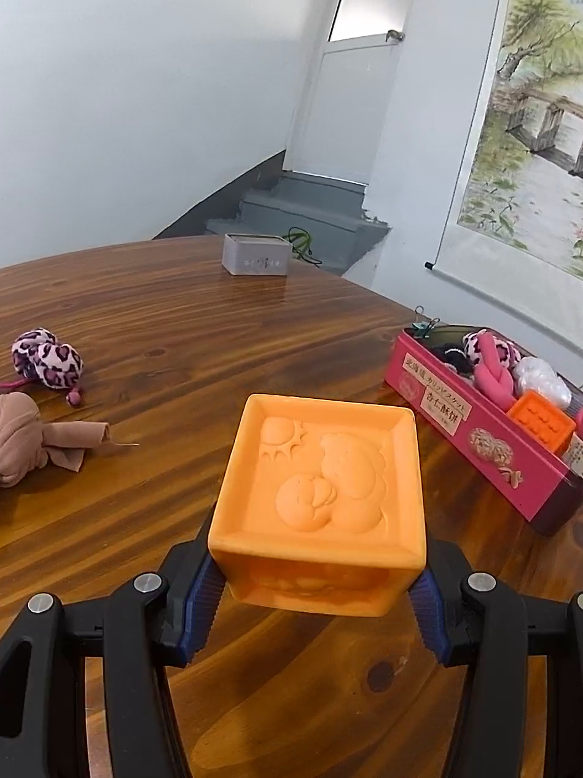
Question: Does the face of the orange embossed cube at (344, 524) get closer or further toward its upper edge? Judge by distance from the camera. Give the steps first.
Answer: Normal (right, down, forward): [-0.01, -0.73, -0.68]
Result: Further

